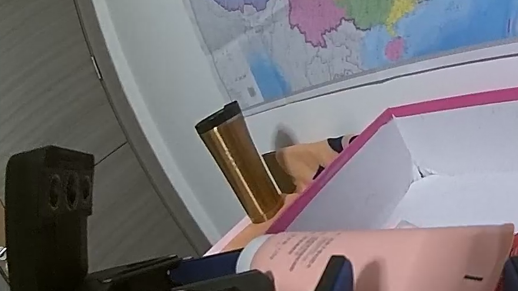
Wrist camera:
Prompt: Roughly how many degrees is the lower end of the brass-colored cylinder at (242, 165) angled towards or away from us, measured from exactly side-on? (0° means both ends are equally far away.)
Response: 18 deg away

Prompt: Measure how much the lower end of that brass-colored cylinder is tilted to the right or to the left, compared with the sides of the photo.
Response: 28 deg right

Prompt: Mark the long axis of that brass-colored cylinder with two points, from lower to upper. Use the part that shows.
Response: (272, 217) and (215, 111)

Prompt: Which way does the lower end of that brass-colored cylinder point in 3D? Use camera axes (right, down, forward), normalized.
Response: x=0.45, y=0.85, z=0.27

